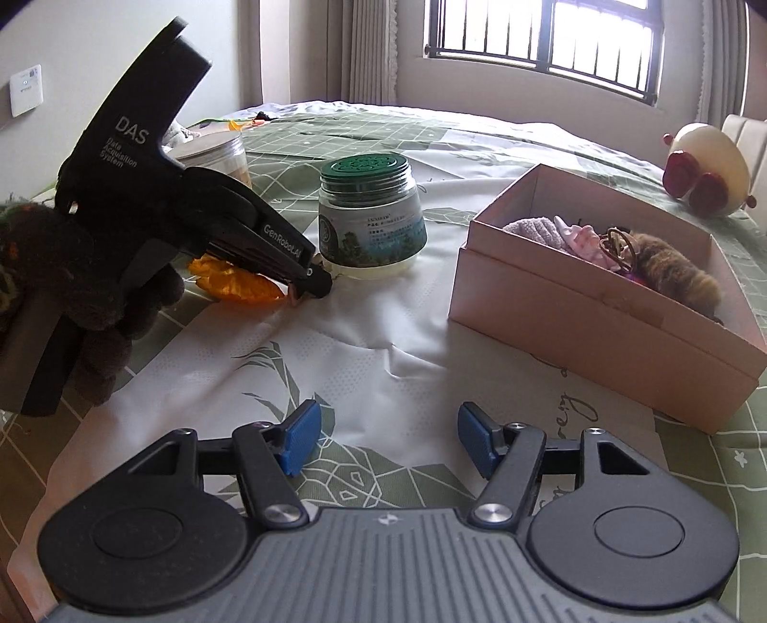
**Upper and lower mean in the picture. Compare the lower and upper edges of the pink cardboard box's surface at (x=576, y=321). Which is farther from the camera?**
the lower edge

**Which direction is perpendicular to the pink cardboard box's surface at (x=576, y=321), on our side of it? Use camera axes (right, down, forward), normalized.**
[-0.56, 0.49, -0.67]

